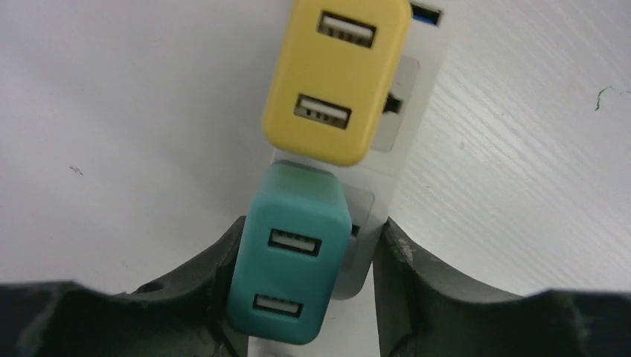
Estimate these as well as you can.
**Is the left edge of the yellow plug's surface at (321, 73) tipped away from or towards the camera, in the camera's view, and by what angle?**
Towards by 1 degree.

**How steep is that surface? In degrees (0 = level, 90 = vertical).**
3 degrees.

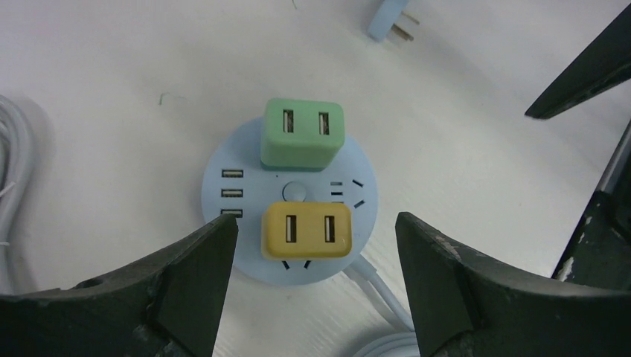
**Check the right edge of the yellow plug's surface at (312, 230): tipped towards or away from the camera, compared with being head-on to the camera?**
Away.

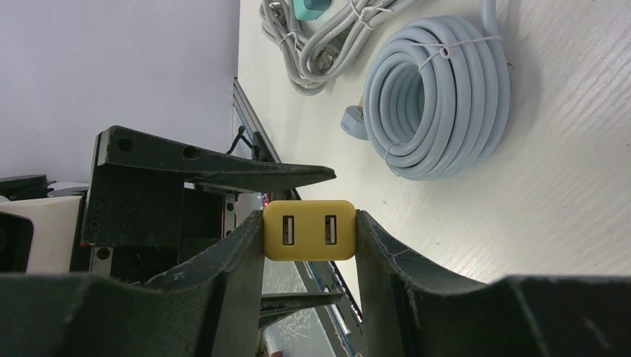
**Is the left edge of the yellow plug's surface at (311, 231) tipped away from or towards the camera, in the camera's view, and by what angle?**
Towards by 1 degree.

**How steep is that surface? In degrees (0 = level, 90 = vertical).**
67 degrees.

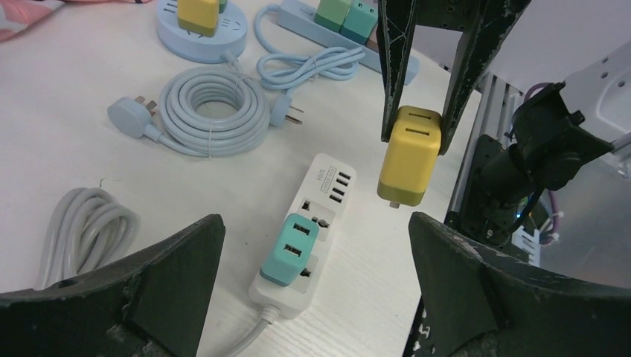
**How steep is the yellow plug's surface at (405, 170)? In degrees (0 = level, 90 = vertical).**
79 degrees.

